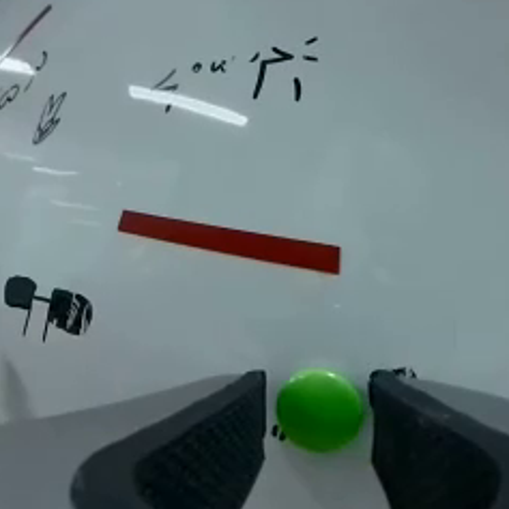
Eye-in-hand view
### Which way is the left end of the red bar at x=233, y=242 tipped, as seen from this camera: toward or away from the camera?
away from the camera

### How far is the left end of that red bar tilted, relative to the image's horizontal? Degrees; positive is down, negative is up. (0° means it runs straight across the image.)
-10

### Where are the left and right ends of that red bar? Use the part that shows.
x=120, y=220 and x=341, y=260

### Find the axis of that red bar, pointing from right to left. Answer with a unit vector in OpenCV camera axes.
x=-0.91, y=-0.17, z=0.38

